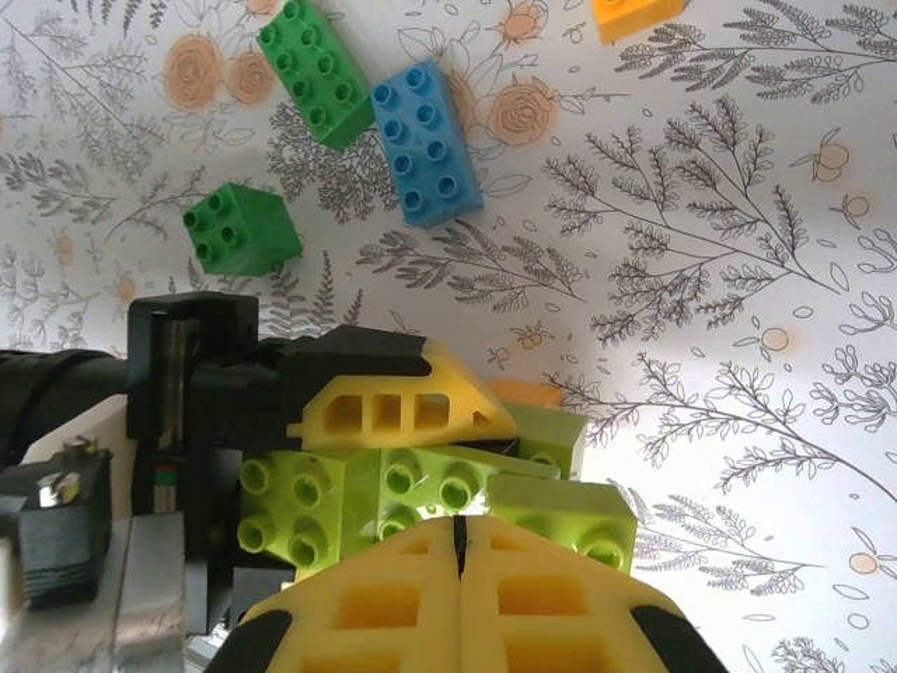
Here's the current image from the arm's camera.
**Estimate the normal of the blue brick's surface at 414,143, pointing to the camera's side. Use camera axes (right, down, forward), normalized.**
(-0.34, 0.03, -0.94)

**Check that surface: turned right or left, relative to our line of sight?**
Left.

